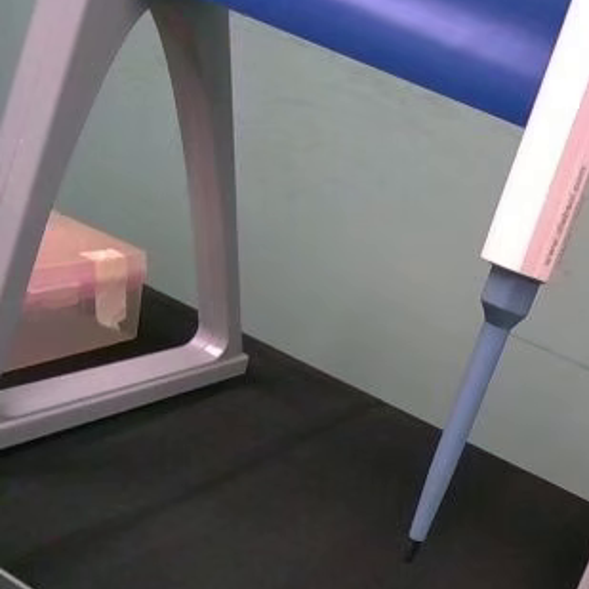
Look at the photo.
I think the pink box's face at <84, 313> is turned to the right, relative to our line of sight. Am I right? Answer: Yes
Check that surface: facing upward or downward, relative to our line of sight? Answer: Down
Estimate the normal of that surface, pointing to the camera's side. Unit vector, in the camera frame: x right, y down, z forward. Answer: [0.76, 0.41, -0.50]
